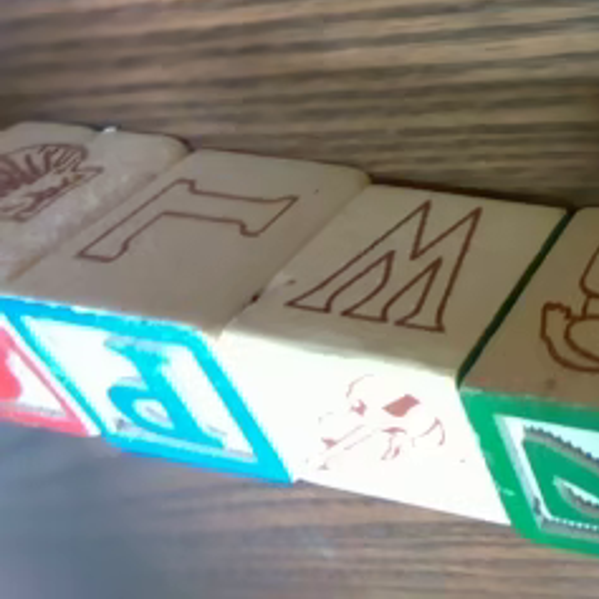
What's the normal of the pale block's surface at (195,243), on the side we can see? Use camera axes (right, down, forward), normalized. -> x=-0.36, y=-0.71, z=-0.61
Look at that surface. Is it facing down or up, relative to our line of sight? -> Up
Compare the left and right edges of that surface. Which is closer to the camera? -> The right edge
